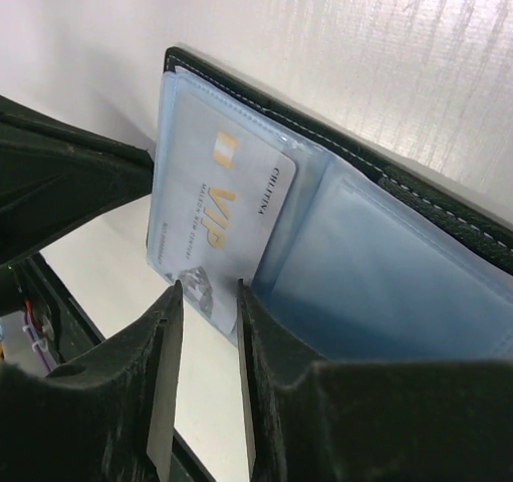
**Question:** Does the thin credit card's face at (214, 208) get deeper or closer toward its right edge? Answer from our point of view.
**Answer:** closer

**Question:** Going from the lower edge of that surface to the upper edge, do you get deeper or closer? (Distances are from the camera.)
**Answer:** closer

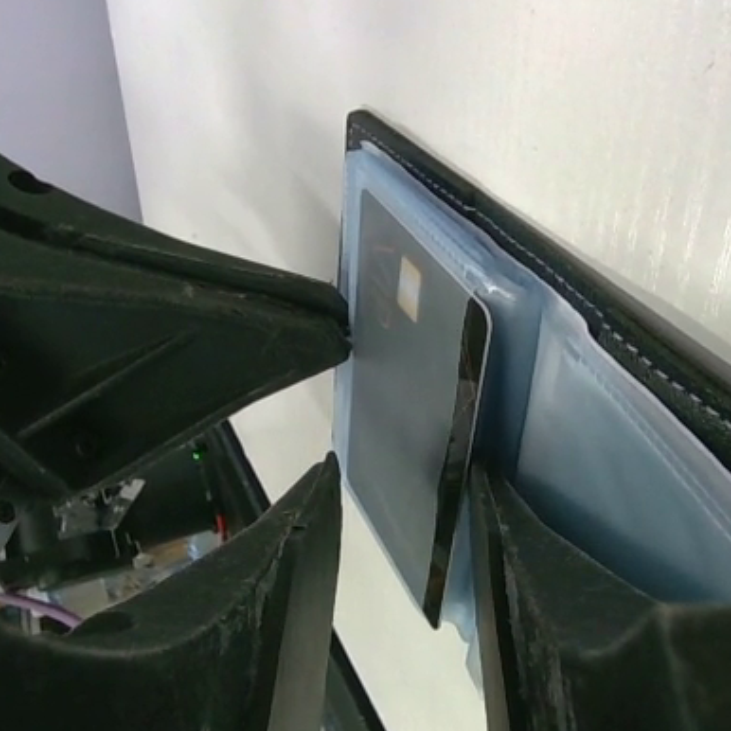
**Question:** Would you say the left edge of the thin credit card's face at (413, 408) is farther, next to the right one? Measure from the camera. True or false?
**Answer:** true

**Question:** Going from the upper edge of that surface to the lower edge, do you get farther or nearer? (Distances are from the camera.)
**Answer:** farther

